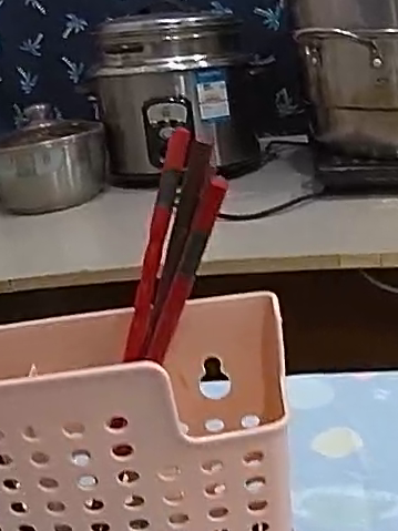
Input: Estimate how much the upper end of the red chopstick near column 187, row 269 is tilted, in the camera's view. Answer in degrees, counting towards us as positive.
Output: 20
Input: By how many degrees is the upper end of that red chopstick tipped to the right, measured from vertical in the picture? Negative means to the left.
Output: 20
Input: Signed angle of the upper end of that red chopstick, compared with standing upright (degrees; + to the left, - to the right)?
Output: -27
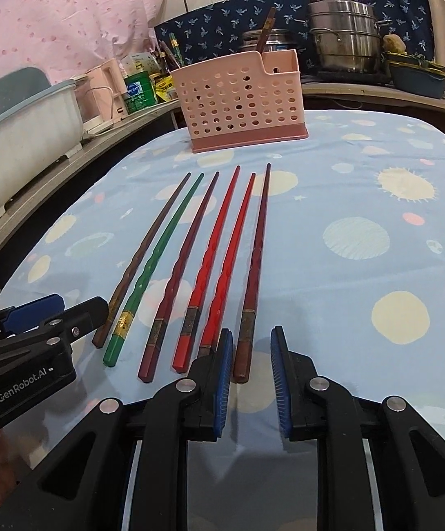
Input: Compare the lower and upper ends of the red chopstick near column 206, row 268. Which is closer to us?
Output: The lower end.
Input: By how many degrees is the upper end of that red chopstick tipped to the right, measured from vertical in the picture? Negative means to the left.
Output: 16
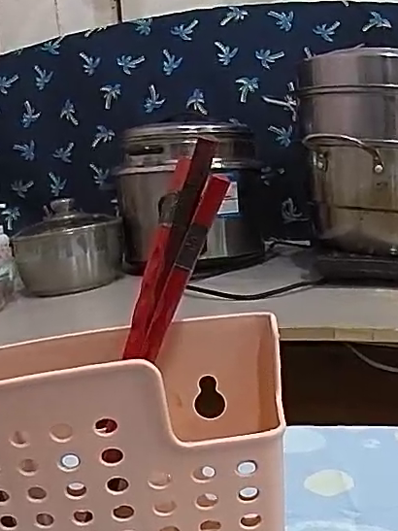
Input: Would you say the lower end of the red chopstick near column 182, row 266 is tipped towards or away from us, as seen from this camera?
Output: Away from us.
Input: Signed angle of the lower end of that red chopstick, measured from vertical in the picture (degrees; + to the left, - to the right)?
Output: 22
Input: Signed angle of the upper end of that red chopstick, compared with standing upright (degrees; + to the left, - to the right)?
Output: -27
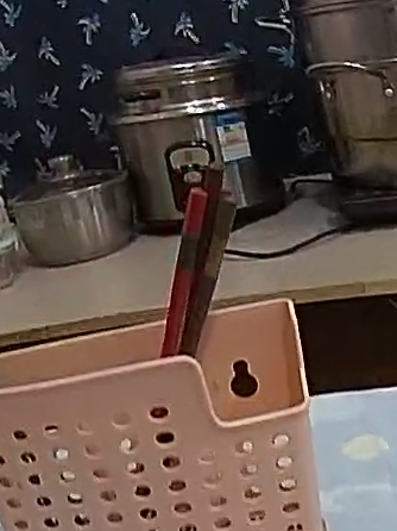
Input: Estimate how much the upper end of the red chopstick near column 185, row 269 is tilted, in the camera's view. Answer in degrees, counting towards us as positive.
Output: 17
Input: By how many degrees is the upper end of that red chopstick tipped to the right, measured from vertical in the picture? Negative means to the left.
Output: 11
